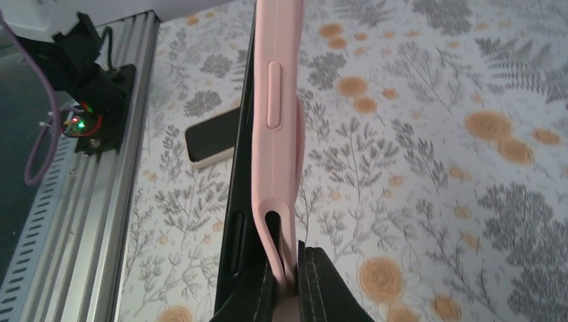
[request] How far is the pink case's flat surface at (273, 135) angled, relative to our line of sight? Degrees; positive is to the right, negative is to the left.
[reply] 9
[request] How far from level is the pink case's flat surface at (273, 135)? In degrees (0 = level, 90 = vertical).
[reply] 40 degrees
